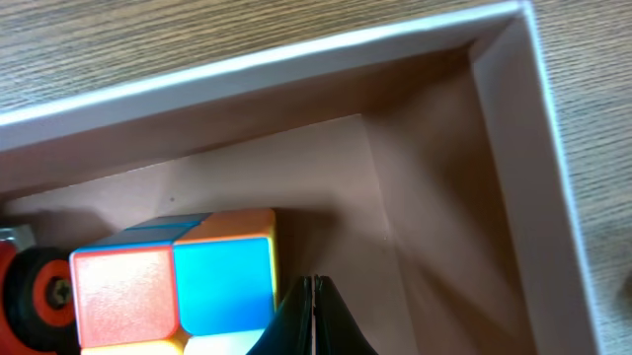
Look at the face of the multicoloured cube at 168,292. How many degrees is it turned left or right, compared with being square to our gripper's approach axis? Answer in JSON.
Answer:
{"direction": "right", "degrees": 8}
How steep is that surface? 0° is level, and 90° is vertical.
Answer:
2 degrees.
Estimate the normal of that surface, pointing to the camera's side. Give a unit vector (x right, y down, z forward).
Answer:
x=0.12, y=-0.01, z=-0.99
